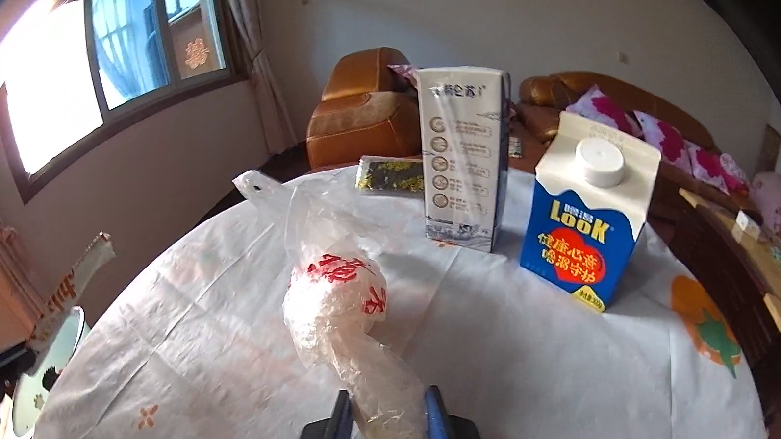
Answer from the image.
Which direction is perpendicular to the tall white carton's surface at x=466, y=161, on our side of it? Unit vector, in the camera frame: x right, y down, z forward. [-0.46, 0.45, -0.76]
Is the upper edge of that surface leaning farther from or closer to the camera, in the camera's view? closer
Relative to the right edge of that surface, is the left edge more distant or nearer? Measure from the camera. more distant
